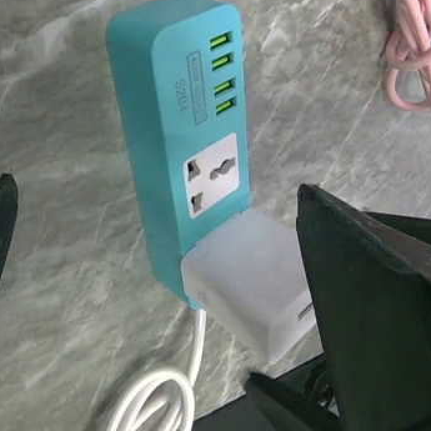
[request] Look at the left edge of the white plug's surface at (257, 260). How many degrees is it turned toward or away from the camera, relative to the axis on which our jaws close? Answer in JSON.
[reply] {"direction": "away", "degrees": 5}
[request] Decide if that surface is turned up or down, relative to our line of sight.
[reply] Up
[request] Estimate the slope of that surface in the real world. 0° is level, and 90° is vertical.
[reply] 88°
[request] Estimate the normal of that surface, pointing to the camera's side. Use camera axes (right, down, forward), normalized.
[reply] (-0.04, -0.74, -0.67)
